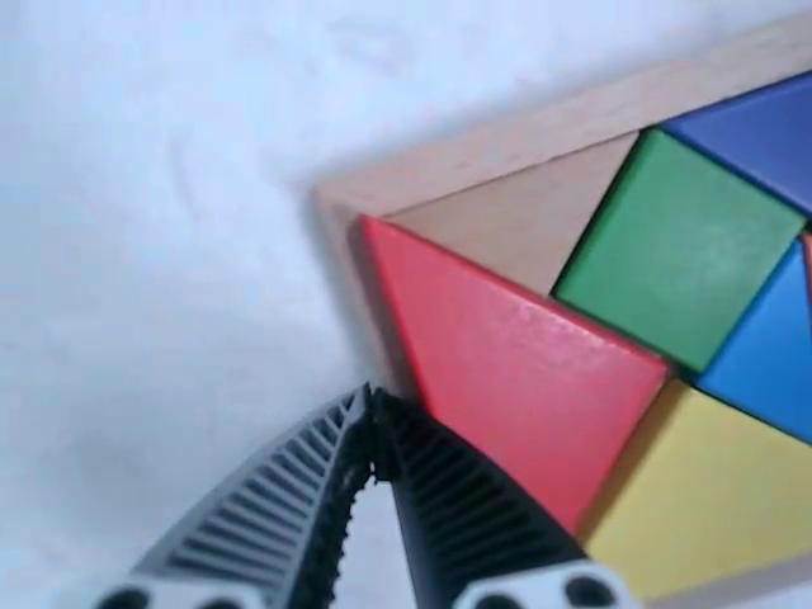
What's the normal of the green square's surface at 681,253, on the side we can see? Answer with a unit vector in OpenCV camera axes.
(-0.01, 0.30, -0.95)

